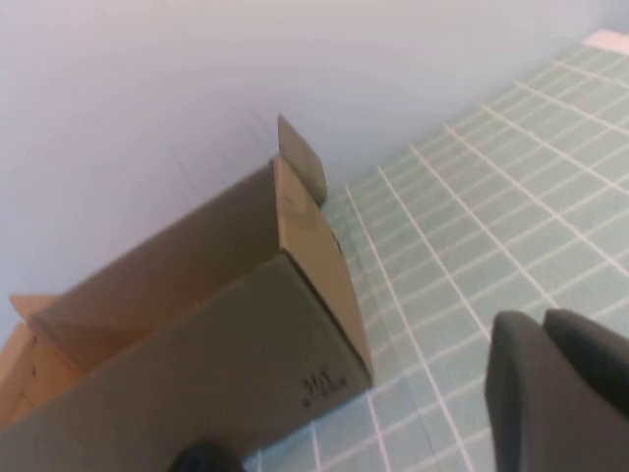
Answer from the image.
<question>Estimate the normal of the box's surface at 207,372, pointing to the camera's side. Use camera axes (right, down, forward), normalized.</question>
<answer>[0.17, 0.45, -0.87]</answer>
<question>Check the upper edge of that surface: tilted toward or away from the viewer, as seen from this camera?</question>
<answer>toward</answer>
